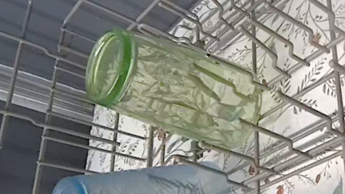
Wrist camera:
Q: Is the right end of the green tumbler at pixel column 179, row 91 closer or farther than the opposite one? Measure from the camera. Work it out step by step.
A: Ends: right column 260, row 120; left column 89, row 59
Axis, left to right (right, down, forward): [0.86, 0.28, 0.43]
Result: farther
